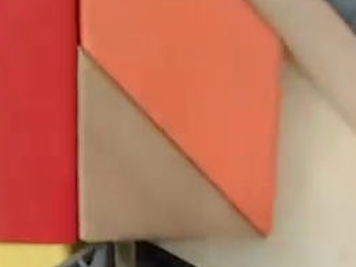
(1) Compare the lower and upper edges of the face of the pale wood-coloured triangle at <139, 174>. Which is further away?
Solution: Lower
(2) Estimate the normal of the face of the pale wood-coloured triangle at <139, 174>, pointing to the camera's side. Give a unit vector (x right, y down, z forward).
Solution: (0.02, 0.13, -0.99)
